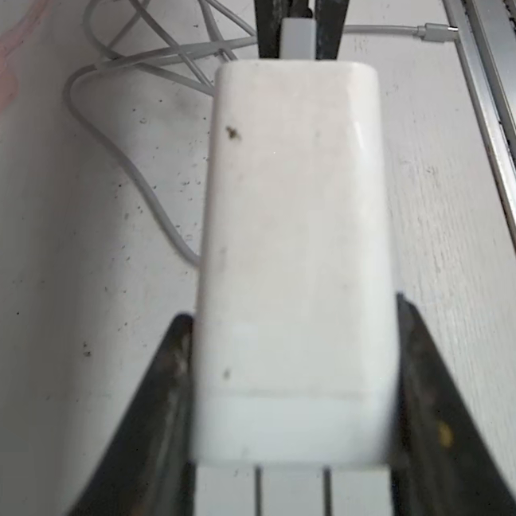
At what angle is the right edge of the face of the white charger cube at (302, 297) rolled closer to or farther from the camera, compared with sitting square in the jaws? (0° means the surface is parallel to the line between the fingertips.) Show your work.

Normal (right, down, forward): x=-0.06, y=-0.07, z=-1.00
Line between the fingertips: x=1.00, y=0.00, z=-0.04
Result: 1° closer.

